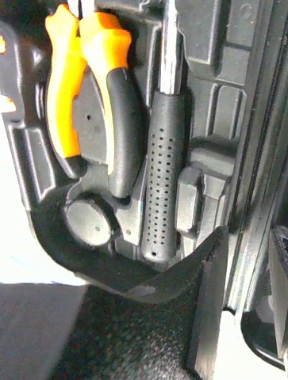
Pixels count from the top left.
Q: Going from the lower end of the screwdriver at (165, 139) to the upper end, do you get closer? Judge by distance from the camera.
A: Yes
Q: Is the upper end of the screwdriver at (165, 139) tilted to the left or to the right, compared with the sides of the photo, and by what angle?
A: To the right by 5 deg
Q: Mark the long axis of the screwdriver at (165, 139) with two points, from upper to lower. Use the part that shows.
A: (177, 1) and (156, 263)
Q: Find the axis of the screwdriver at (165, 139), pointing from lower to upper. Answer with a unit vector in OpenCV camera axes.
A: [0.04, -0.89, -0.46]
